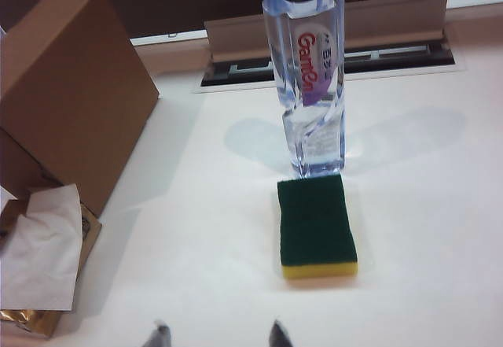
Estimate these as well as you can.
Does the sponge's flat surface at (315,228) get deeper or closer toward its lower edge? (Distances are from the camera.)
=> Closer
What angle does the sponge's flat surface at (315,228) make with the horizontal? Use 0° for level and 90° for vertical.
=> 1 degree
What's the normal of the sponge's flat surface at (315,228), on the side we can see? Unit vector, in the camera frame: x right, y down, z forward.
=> x=-0.20, y=-0.62, z=-0.76
